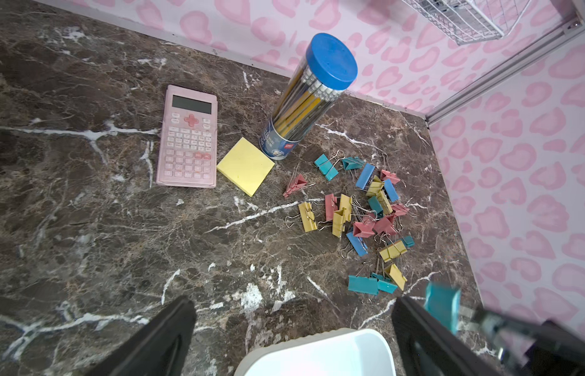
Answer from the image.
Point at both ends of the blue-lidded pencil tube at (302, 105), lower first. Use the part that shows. (267, 156) and (344, 44)
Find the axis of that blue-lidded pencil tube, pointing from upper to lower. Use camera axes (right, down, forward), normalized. x=-0.44, y=0.35, z=0.83
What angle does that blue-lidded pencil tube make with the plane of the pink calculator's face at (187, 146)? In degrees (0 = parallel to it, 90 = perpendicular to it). 88 degrees
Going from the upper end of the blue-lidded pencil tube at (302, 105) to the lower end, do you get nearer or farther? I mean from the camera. Farther
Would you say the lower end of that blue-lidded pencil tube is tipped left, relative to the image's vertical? Yes
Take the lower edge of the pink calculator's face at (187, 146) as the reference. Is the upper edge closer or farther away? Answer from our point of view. Farther away
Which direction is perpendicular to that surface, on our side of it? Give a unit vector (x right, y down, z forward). x=0.43, y=-0.32, z=-0.84
